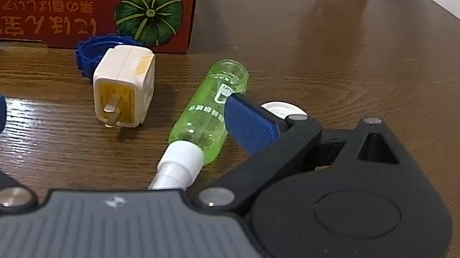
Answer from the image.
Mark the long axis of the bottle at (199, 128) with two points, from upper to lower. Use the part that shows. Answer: (230, 59) and (164, 196)
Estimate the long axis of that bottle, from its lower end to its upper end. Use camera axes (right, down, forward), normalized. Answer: x=0.26, y=-0.71, z=0.65
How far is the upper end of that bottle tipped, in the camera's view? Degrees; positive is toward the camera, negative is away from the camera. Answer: -41
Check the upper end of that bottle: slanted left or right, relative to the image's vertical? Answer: right
